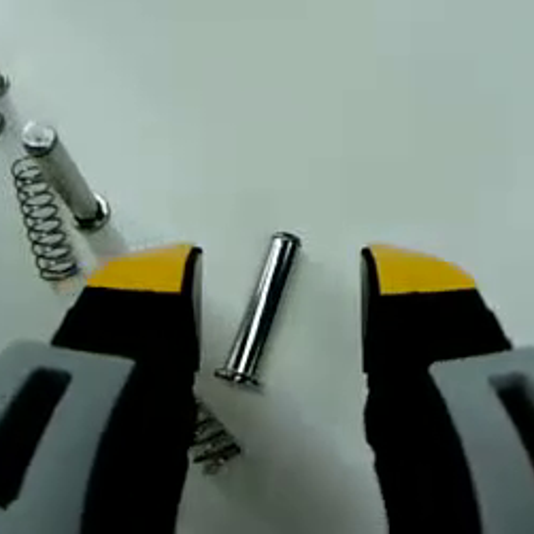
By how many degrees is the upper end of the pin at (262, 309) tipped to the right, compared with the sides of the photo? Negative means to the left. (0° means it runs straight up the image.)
20
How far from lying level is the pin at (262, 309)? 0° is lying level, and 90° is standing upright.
5 degrees.
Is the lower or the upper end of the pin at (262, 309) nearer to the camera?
Lower.
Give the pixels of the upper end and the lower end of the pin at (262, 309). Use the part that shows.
(288, 233) and (235, 384)
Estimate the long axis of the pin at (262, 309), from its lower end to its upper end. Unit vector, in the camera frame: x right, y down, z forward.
x=0.30, y=-0.88, z=0.36
